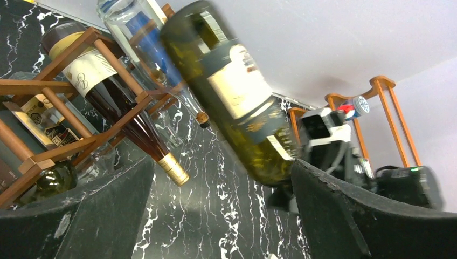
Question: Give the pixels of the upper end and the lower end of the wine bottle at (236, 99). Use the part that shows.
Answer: (182, 8) and (286, 184)

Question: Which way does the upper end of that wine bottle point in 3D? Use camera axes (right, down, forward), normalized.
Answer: [-0.52, -0.84, -0.18]

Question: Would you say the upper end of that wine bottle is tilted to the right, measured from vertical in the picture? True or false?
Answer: false

